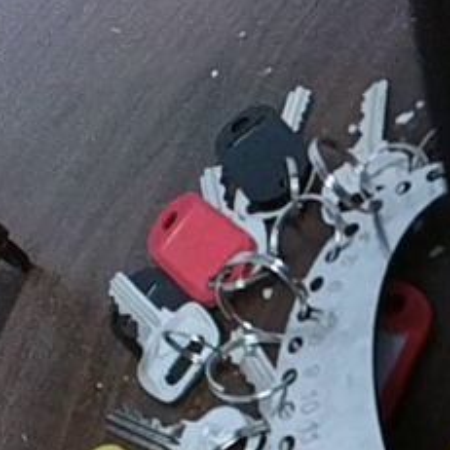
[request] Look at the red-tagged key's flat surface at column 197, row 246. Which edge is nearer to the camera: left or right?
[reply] The right edge
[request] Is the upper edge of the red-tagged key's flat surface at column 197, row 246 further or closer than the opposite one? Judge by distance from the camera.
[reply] Further
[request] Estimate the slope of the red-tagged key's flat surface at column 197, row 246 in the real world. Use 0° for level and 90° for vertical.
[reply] 5°
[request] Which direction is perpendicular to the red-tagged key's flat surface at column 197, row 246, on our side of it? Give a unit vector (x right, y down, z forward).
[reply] [-0.46, -0.54, -0.70]
